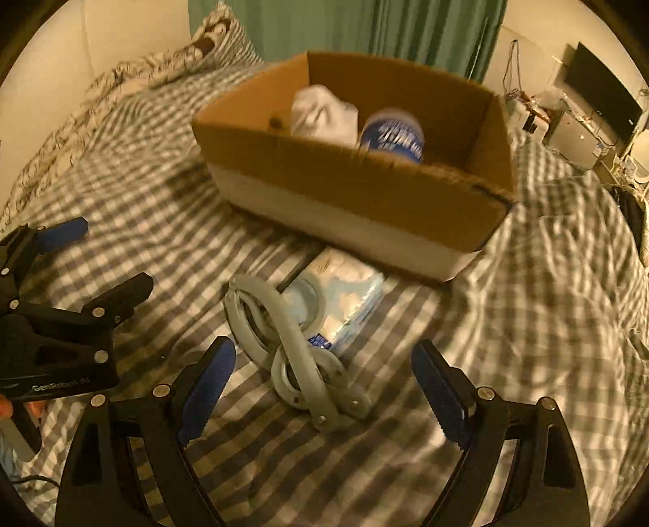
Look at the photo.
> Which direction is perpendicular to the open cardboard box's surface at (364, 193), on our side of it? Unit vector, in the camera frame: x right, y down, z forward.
[-0.42, 0.79, -0.45]
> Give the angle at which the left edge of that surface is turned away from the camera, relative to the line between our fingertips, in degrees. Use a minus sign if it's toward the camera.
25
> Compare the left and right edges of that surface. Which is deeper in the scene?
The left edge.
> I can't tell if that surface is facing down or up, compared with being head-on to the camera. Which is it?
Down.
